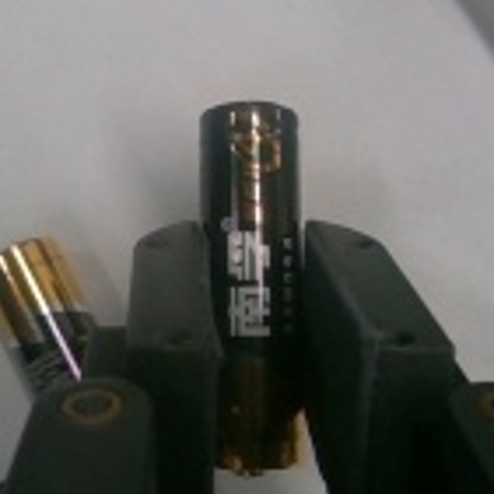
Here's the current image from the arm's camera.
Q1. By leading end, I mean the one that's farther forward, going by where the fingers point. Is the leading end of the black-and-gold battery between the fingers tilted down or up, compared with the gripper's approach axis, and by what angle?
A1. Up by 69 degrees

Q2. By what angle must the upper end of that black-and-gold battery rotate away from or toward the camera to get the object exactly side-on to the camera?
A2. Turn it toward the camera by 2 degrees

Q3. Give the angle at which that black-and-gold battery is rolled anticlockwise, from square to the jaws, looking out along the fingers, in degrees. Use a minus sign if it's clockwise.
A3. 3

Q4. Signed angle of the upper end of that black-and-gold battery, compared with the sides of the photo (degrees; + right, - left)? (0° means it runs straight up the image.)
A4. -2

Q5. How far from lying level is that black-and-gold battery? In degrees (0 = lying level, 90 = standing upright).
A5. 8 degrees

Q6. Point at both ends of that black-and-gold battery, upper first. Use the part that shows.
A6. x=248, y=102 and x=264, y=471

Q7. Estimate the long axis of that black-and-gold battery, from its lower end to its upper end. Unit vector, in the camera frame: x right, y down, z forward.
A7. [-0.04, -1.00, 0.08]

